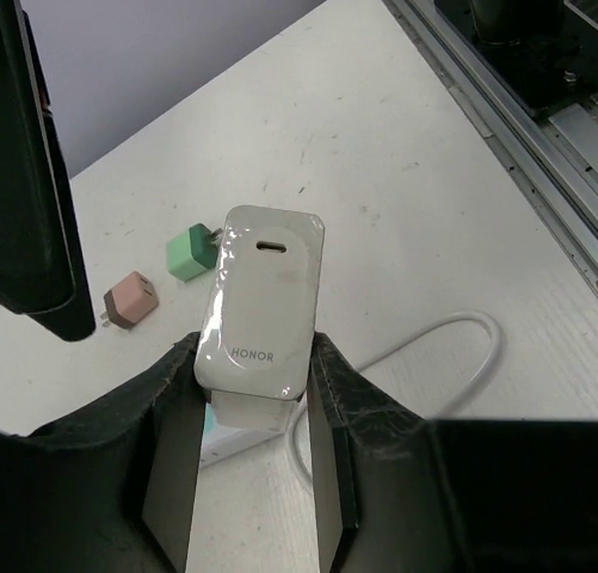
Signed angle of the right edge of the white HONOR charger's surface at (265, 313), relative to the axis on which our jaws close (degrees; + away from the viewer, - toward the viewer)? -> 1
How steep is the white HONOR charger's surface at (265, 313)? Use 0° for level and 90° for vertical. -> 30°
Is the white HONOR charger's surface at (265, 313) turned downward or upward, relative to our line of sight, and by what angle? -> Up by 21°
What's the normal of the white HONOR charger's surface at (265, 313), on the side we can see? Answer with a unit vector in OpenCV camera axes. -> x=0.05, y=-0.41, z=-0.91
